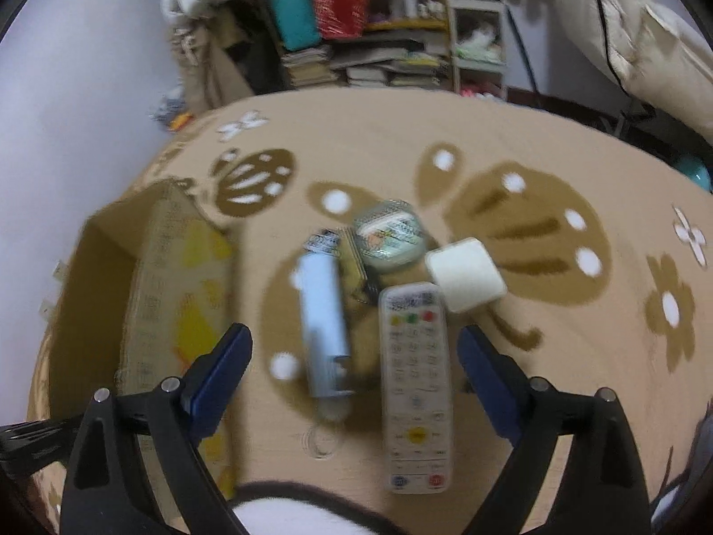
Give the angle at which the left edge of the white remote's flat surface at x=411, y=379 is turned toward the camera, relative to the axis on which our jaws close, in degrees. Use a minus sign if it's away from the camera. -21
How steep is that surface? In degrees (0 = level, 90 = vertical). 8 degrees
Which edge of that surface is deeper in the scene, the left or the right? the left edge
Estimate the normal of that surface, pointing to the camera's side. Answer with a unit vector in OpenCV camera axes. x=-0.35, y=-0.41, z=-0.84
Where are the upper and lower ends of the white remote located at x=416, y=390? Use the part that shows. x=408, y=284 and x=417, y=495
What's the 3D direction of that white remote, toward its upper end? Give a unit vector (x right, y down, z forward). x=-0.01, y=-0.89, z=0.45
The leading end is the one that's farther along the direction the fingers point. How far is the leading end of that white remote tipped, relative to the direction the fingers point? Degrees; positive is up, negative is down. 45
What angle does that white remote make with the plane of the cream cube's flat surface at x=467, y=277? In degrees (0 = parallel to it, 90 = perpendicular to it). 2 degrees
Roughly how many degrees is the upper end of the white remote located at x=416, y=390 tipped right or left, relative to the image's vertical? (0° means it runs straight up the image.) left by 2 degrees
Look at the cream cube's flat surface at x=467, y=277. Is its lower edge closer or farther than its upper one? closer
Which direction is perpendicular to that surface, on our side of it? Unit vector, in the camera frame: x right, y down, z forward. x=-0.21, y=-0.47, z=-0.86
